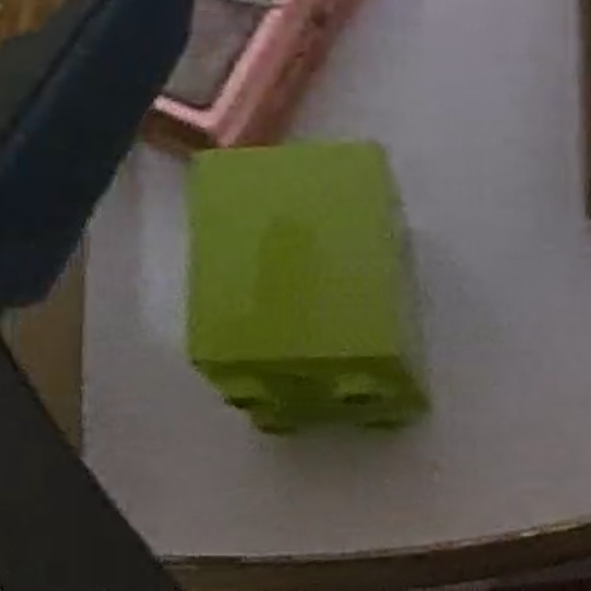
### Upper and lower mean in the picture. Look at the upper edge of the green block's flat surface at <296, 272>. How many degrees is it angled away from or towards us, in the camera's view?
25° away.

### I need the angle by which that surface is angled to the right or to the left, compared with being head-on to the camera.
16° left.

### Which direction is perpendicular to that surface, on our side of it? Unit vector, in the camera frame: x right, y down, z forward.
(-0.26, -0.38, -0.89)

